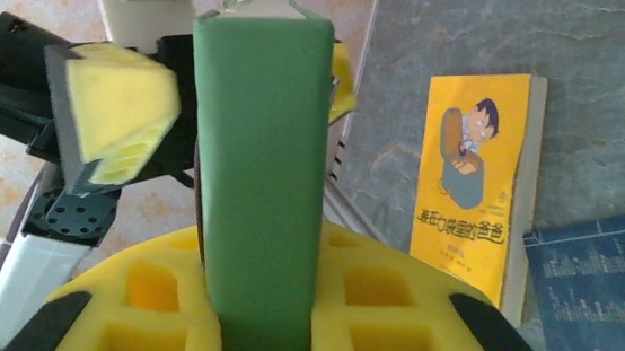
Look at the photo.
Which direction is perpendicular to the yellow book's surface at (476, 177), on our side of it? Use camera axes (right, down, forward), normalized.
[-0.94, -0.09, -0.34]

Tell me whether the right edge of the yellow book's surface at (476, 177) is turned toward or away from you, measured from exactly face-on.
toward me

